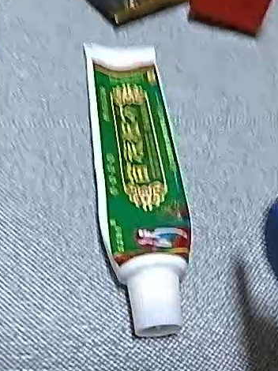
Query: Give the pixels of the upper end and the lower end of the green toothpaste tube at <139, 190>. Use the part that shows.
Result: <118, 42> and <158, 337>
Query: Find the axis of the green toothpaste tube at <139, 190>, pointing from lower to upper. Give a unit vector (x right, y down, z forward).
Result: x=-0.11, y=-0.80, z=0.59
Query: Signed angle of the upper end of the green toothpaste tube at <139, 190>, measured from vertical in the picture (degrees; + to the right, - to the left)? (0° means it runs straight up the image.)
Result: -8
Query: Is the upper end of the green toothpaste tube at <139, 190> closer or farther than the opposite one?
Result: Farther
